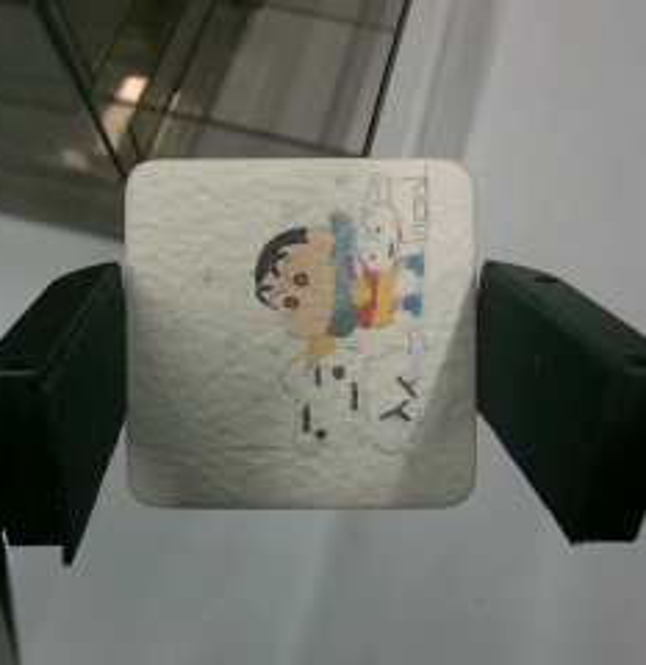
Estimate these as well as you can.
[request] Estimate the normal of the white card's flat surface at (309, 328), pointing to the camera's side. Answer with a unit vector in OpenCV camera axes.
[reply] x=0.05, y=0.01, z=-1.00
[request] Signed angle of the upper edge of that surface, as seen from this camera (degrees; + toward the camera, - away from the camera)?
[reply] 0
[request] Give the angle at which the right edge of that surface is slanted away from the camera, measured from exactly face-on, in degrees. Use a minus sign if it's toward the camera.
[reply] 2
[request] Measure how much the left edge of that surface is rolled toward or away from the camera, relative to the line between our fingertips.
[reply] 3° away from the camera.
